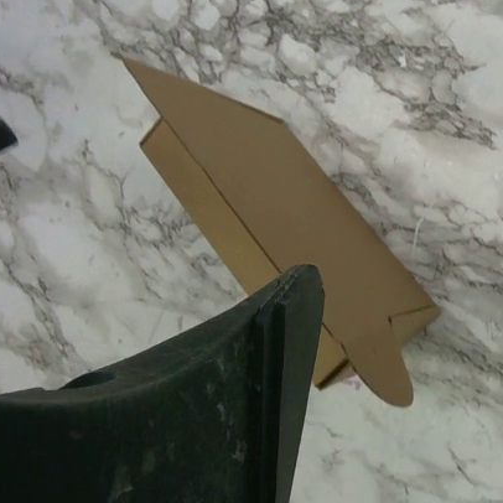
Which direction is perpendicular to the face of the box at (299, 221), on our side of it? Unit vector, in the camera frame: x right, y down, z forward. [0.59, -0.66, -0.47]
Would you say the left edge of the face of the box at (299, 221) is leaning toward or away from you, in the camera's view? Toward
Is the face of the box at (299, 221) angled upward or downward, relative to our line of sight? Up
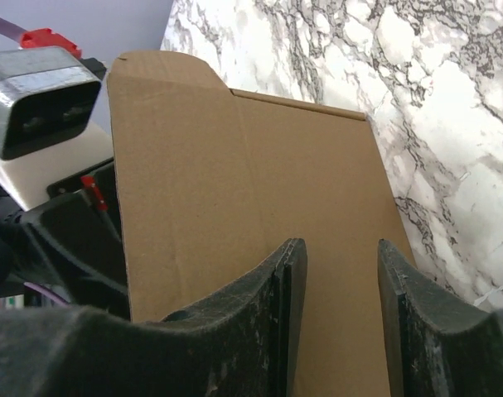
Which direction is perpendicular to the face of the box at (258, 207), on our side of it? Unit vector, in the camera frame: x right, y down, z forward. [0.40, -0.37, -0.84]
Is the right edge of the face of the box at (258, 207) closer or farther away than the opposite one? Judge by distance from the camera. Farther away
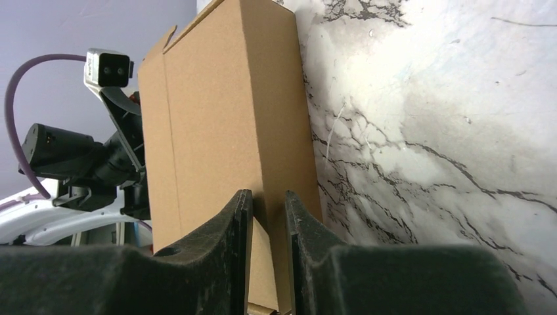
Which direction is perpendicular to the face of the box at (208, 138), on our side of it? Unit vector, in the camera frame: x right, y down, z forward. [-0.70, 0.03, -0.71]
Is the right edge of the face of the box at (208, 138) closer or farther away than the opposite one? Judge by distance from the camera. Closer
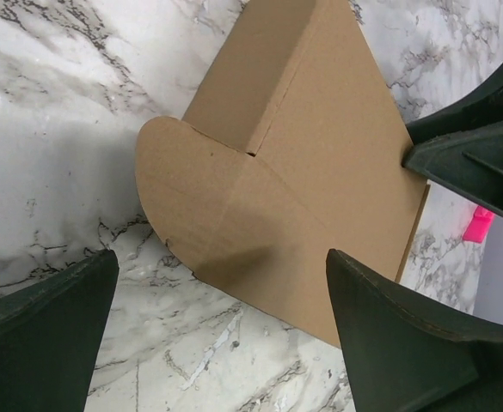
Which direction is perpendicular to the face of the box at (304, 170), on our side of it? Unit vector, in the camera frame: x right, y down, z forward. [0.73, 0.15, -0.67]
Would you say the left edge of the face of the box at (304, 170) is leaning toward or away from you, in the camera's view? Toward
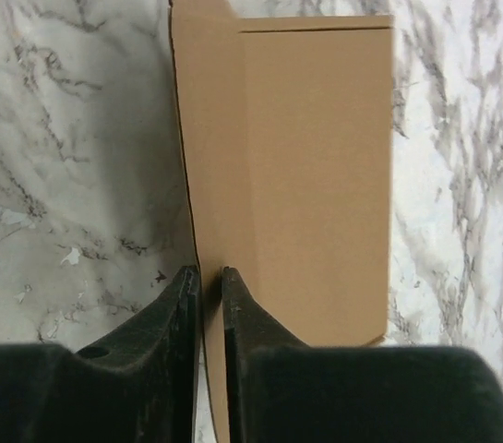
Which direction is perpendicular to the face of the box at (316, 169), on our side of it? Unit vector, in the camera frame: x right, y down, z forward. [0.48, 0.20, -0.85]
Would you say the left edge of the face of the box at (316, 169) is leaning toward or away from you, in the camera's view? Toward
